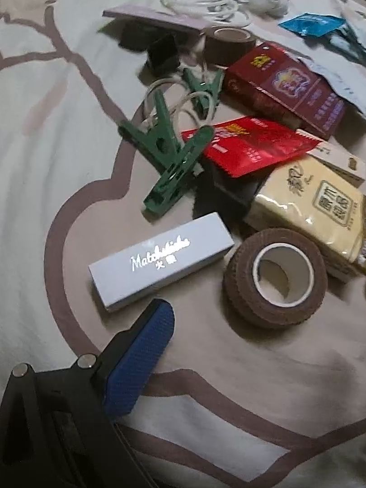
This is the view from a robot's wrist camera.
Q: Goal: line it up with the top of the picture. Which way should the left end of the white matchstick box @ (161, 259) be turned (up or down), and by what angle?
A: Turn it 27° up
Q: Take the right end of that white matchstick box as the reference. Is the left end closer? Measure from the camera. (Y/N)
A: Y
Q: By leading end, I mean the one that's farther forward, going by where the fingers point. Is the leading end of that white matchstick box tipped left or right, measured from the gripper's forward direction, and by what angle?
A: 46° right
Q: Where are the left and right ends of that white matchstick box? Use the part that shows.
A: (97, 292) and (227, 227)
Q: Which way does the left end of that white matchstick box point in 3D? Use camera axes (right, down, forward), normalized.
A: (-0.86, 0.42, -0.28)
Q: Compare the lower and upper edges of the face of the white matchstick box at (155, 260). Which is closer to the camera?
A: The lower edge
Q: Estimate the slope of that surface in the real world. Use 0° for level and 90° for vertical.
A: 3°
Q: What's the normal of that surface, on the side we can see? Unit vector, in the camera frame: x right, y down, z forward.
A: (0.13, -0.35, -0.93)
